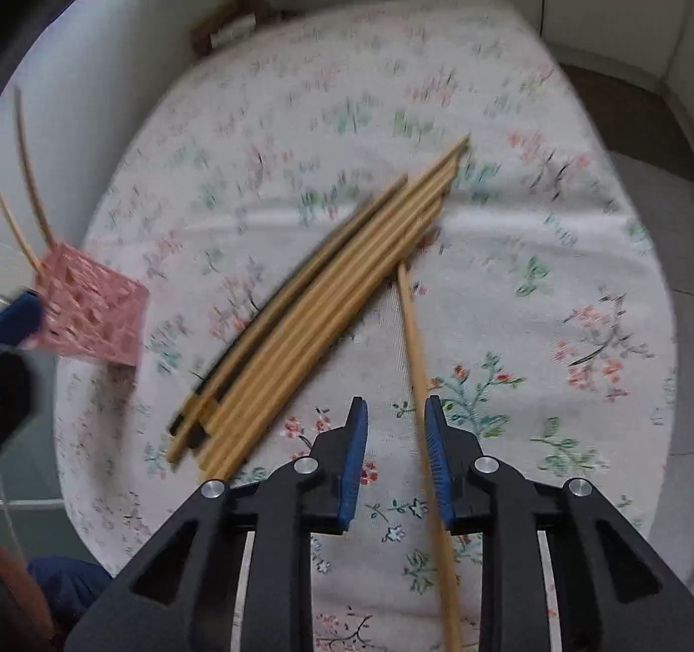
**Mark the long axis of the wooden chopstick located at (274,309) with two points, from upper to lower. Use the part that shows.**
(407,176) and (163,458)

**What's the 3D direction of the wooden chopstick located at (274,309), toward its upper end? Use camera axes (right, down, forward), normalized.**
(0.68, -0.73, -0.04)

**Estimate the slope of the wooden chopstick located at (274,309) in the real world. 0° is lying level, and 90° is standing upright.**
2°

